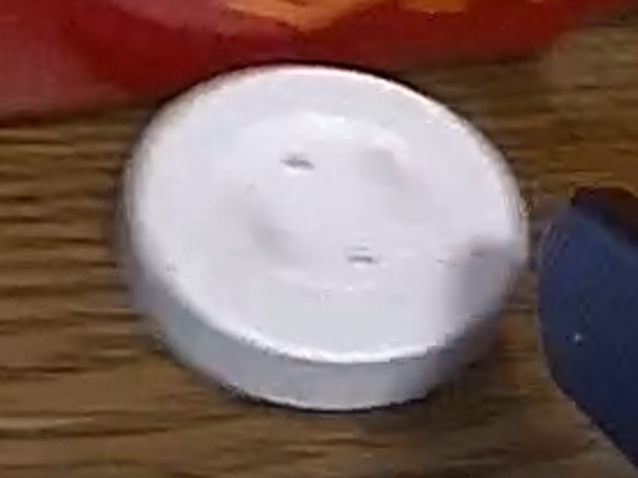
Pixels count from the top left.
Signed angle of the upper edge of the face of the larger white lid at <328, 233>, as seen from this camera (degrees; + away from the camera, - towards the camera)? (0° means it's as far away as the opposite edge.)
37

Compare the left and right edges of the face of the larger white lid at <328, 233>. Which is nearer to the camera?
left

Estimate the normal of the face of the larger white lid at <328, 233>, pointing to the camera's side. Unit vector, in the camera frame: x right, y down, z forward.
(0.18, -0.59, -0.78)

